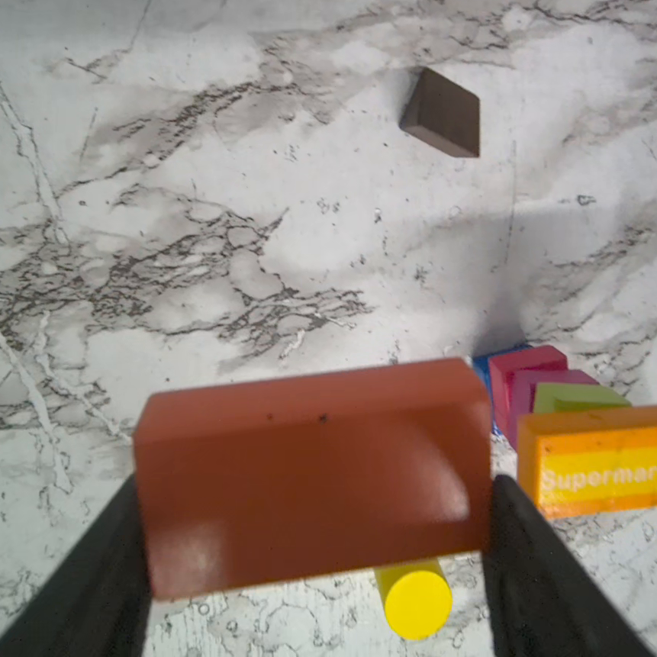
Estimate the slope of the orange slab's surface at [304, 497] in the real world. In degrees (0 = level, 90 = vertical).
3 degrees

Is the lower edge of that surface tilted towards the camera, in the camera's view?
no

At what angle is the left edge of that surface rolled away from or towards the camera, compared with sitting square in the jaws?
towards the camera by 4 degrees

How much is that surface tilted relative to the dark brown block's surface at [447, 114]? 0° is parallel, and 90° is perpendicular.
46 degrees

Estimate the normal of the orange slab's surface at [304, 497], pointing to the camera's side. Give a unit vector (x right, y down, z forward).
(0.10, 0.34, -0.94)

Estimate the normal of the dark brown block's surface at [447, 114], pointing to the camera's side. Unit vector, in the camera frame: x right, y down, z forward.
(0.40, -0.38, -0.83)

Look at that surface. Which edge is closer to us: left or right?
the left edge

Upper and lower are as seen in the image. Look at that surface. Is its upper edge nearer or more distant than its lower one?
more distant

